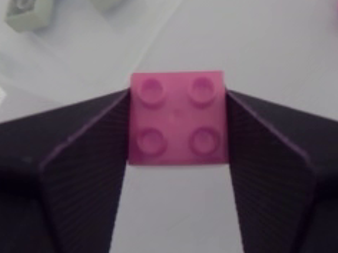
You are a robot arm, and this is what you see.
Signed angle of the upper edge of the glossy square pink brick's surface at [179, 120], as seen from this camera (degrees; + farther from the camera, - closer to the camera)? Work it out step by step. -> Normal (right, down, forward): x=-0.07, y=-0.03, z=-1.00
Result: 3
